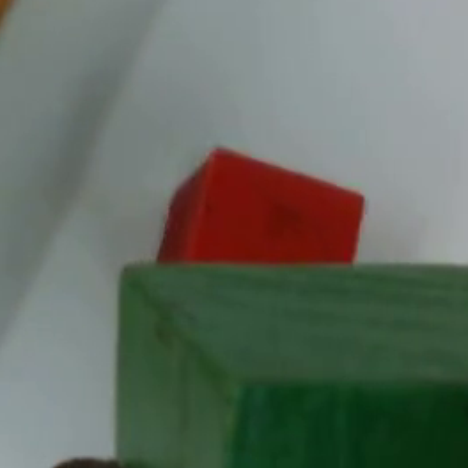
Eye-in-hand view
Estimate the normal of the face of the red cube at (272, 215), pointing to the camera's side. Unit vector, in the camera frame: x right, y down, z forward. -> (0.31, -0.26, -0.91)
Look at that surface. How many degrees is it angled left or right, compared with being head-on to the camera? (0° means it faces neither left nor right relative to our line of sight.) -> 21° right
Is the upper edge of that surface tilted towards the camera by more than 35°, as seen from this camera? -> no
